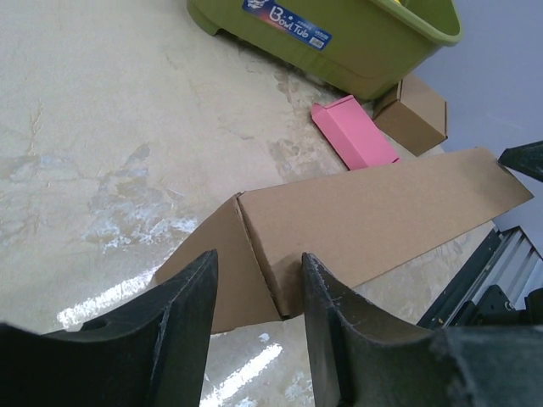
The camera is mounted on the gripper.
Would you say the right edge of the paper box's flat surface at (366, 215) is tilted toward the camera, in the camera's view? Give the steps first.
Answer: Normal (right, down, forward): (0.39, -0.51, -0.76)
Result: No.
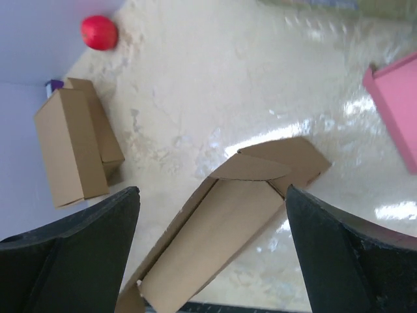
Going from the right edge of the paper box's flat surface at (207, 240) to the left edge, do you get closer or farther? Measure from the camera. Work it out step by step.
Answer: Normal (right, down, forward): (-0.58, 0.13, -0.80)
Result: Farther.
